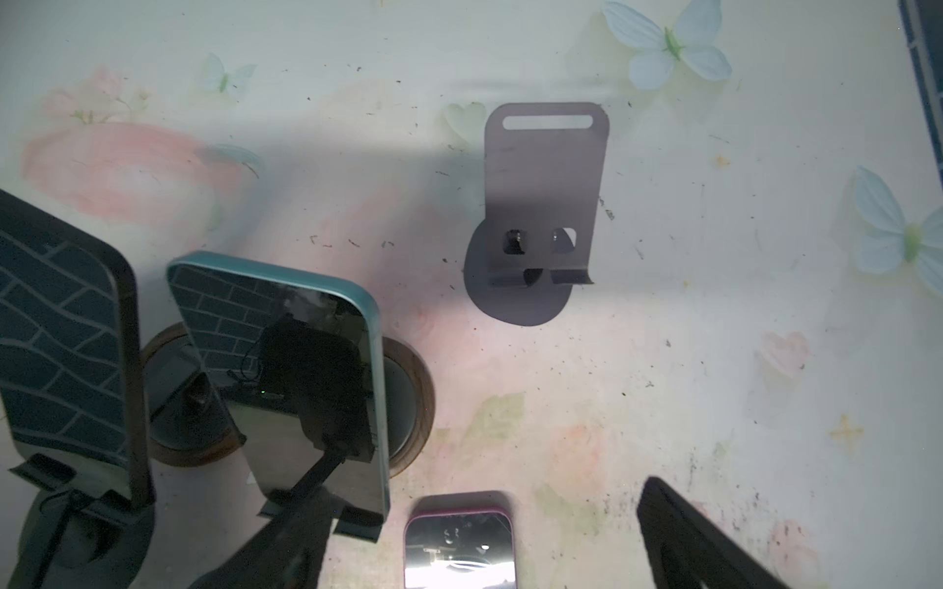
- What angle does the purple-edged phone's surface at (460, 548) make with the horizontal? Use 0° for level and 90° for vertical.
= 2 degrees
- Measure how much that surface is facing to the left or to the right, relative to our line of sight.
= 2 degrees to the left
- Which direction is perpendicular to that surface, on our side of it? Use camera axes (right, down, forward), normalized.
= [-0.01, -0.15, -0.99]
